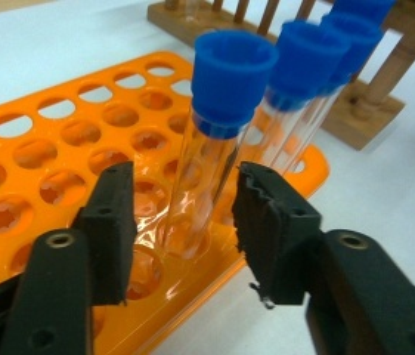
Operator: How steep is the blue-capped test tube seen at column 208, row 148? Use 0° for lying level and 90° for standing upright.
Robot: 87°
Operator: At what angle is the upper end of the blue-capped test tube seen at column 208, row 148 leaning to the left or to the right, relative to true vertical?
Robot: 0°
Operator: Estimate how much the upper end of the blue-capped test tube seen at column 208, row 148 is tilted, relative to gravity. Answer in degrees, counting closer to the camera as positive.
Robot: 3
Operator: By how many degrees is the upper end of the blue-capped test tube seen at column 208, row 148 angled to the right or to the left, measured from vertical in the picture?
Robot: 17° right
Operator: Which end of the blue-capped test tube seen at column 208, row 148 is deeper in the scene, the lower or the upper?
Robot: Lower
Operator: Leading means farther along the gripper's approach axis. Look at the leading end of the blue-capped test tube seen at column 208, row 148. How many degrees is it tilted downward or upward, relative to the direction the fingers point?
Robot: 55° down
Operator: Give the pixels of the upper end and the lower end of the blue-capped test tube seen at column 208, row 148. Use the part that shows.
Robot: column 242, row 31 and column 176, row 255
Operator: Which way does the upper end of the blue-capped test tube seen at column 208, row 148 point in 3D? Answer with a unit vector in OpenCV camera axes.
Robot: x=0.20, y=-0.61, z=-0.77
